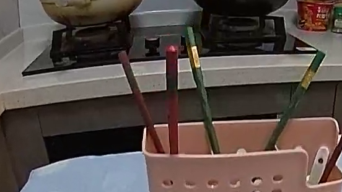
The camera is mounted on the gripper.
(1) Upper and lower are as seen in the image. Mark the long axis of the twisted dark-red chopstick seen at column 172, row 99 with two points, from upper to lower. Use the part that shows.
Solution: column 171, row 44 and column 174, row 154
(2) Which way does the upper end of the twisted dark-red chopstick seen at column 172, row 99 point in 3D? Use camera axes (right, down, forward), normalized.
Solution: (-0.03, -0.76, -0.65)
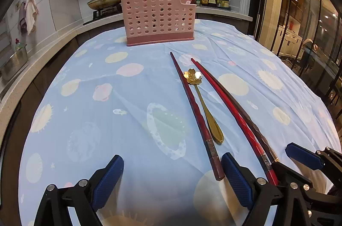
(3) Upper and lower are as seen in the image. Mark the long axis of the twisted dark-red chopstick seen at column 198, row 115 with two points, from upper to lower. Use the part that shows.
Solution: column 170, row 52 and column 221, row 179
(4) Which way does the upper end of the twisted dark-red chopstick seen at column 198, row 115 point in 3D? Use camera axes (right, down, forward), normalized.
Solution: (-0.18, -0.75, 0.64)
